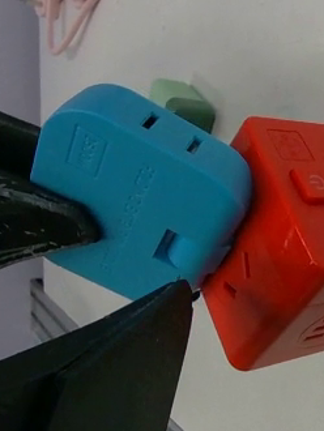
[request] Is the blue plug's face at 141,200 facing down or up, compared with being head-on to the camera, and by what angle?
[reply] Down by 38 deg.
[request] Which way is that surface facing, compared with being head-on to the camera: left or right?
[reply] Left.
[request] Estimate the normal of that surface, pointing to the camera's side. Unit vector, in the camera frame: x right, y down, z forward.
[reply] x=-0.31, y=0.60, z=-0.74
